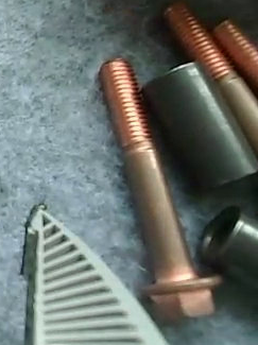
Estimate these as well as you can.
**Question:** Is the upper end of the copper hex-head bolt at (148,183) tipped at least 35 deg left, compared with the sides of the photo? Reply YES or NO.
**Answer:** NO

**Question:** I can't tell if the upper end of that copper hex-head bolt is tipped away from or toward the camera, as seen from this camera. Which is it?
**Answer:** Away.

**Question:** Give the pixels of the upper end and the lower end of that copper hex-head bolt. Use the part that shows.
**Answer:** (112,60) and (187,317)

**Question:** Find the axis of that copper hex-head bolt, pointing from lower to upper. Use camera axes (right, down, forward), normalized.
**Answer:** (-0.24, -0.95, 0.20)

